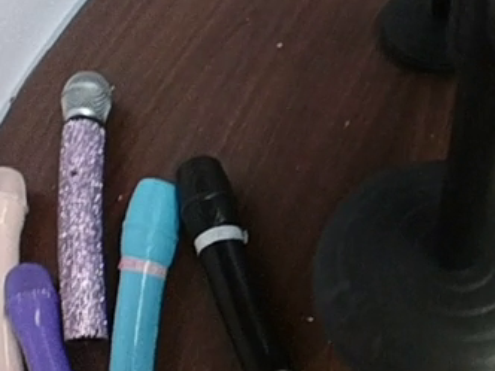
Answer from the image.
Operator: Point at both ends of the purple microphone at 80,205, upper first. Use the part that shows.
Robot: 87,71 and 89,339
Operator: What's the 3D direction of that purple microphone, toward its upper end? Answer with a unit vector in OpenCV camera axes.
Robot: x=-0.13, y=-0.90, z=0.42
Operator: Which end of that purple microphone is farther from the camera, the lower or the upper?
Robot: upper
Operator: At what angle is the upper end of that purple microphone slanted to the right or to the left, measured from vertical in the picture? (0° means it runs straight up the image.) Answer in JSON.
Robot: {"direction": "none", "degrees": 0}
